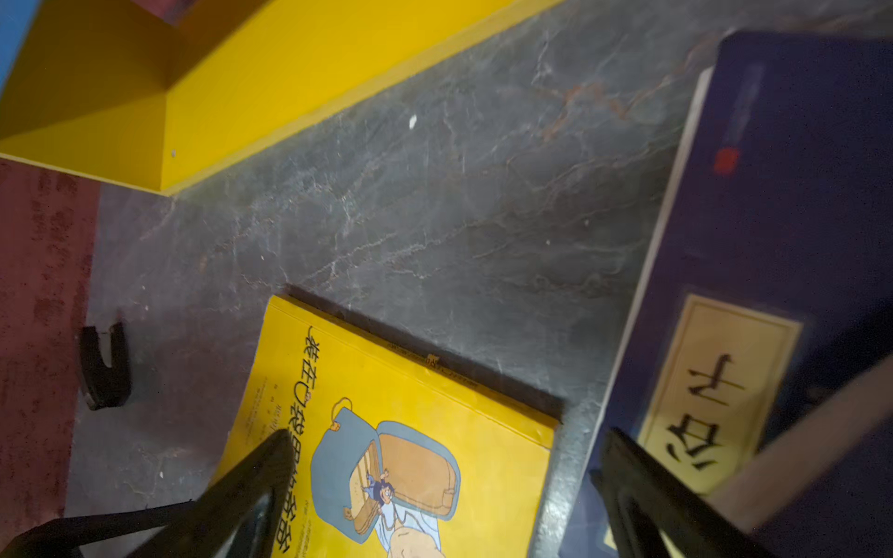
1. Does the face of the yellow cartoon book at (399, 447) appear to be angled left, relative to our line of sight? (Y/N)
Y
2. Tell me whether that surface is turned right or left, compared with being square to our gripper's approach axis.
left
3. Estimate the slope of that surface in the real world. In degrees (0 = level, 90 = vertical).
2°
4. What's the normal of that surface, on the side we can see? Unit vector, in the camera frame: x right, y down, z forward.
x=-0.49, y=-0.10, z=-0.87
